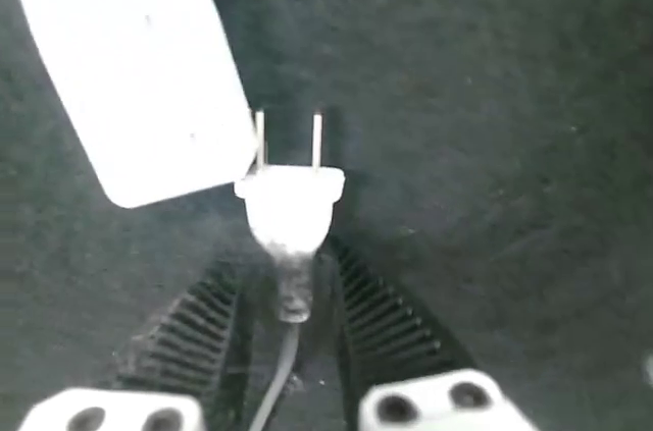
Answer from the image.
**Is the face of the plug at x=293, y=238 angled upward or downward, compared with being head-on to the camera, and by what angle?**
35° downward

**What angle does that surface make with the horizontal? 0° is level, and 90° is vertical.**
4°

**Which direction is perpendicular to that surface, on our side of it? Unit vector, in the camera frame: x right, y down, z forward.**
[0.03, 0.53, -0.85]

